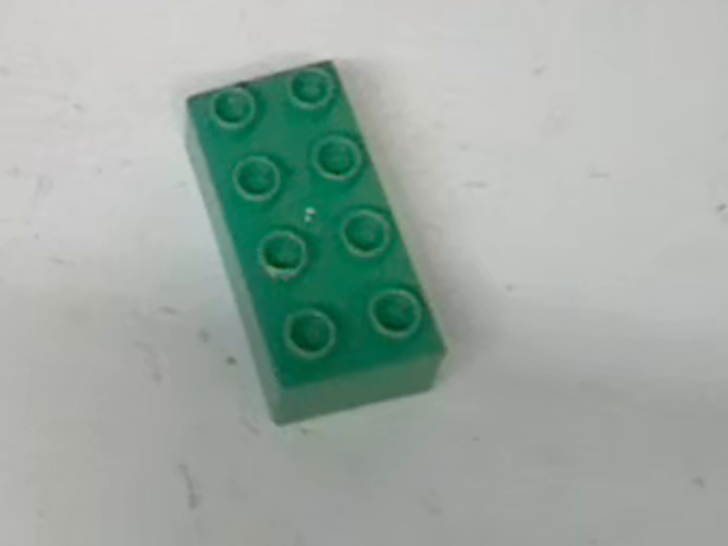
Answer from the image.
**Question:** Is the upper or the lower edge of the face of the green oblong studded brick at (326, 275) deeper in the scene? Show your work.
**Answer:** Normal (right, down, forward): (0.08, -0.41, -0.91)
Result: upper

